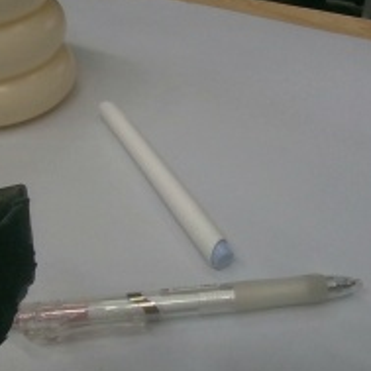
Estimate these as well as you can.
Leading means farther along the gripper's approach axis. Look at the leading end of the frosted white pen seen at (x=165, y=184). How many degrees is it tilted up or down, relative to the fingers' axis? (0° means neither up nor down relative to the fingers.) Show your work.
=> Ends: upper (x=102, y=103); lower (x=228, y=264)
Axis, lower to upper (right, down, forward): x=-0.49, y=-0.58, z=0.65
Fingers: x=0.02, y=-0.32, z=0.95
Result: up by 23 degrees
